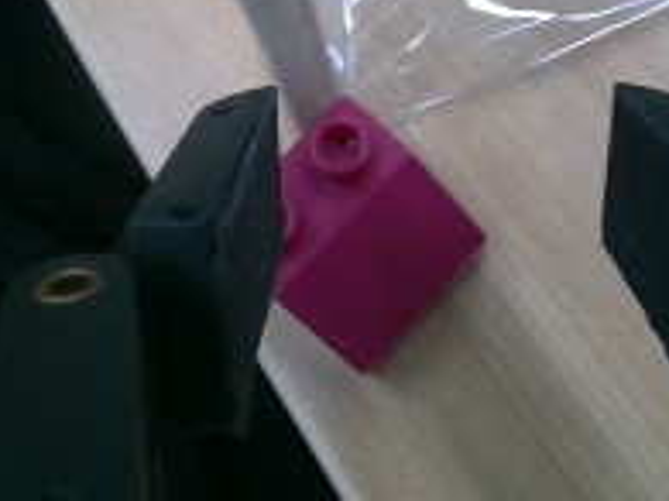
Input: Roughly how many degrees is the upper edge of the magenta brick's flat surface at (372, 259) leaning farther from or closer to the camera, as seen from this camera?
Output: Closer by 28 degrees
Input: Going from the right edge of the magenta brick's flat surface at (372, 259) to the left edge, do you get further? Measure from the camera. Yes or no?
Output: No
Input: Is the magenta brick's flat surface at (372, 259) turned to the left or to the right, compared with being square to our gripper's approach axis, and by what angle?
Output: Right by 22 degrees
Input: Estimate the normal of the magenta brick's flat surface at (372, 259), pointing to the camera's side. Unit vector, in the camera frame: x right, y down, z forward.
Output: x=0.33, y=0.44, z=-0.84
